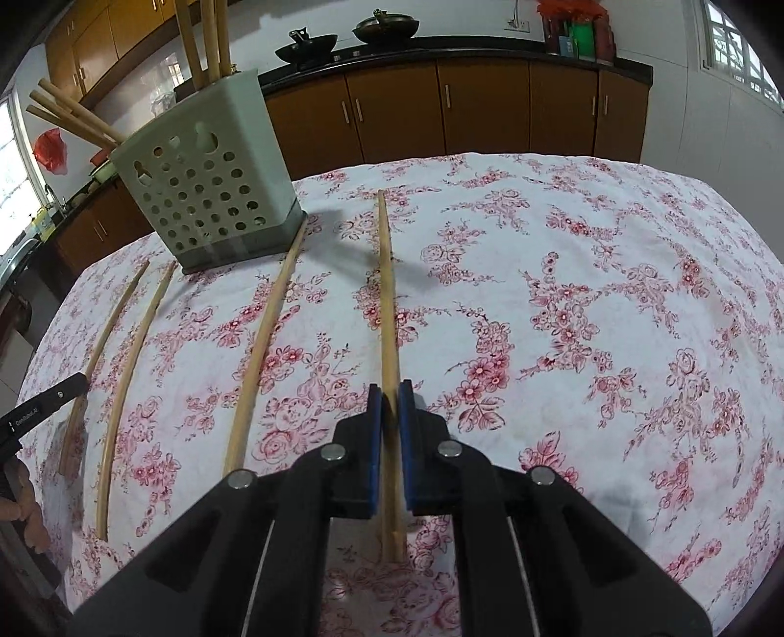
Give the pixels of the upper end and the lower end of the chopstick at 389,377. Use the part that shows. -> 383,189 and 395,562
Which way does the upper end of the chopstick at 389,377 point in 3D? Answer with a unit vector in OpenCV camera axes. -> x=-0.03, y=-0.76, z=0.65
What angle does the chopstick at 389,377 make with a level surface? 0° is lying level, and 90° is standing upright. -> 0 degrees
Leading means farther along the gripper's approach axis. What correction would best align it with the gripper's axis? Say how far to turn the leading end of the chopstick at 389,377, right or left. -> turn it 2 degrees right
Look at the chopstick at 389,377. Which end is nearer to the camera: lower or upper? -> the lower end
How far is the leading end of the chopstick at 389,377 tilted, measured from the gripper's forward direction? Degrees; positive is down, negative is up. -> -35
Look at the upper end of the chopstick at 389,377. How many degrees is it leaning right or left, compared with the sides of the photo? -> 2 degrees left
